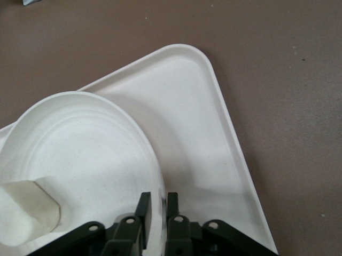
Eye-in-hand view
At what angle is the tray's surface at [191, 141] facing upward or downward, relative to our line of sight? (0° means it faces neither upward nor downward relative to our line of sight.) 2 deg upward.
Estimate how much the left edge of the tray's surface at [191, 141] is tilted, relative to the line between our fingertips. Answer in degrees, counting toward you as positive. -20
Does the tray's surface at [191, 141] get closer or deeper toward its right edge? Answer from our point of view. Closer.
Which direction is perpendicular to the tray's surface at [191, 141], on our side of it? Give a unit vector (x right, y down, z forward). x=-0.35, y=-0.09, z=-0.93
